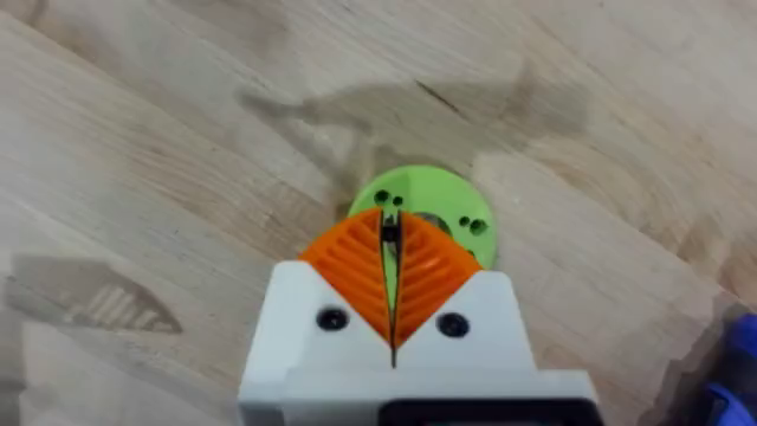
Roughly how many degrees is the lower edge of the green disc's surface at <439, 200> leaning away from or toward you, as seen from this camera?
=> Away from me by 5°.
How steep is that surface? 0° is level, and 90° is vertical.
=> 3°.
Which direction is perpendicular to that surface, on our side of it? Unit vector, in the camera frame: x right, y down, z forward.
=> x=0.05, y=0.12, z=-0.99
